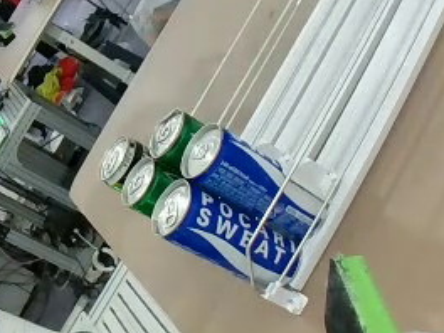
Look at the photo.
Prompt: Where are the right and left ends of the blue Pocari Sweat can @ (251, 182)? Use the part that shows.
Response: (313, 221) and (189, 143)

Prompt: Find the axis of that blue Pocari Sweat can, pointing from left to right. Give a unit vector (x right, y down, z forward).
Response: [0.75, 0.47, 0.46]

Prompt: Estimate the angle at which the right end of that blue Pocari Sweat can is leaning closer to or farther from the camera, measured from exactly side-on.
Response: 31° farther

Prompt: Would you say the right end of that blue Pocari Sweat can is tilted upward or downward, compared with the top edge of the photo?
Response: down

